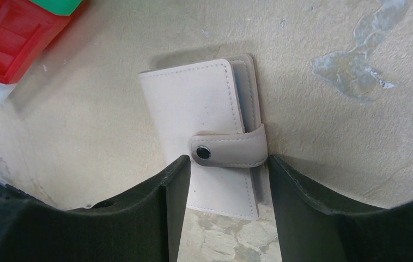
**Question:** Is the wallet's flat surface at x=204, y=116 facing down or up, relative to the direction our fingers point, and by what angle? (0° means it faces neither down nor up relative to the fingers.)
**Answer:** up by 30 deg

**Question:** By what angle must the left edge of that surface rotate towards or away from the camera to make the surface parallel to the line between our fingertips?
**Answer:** turn it towards the camera by 24 deg

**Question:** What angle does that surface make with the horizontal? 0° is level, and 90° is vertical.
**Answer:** 5 deg

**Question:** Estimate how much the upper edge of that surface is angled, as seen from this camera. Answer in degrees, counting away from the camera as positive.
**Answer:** -18

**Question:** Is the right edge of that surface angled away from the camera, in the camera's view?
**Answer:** no

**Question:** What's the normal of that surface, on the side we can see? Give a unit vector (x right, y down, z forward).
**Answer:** [-0.50, 0.32, -0.81]

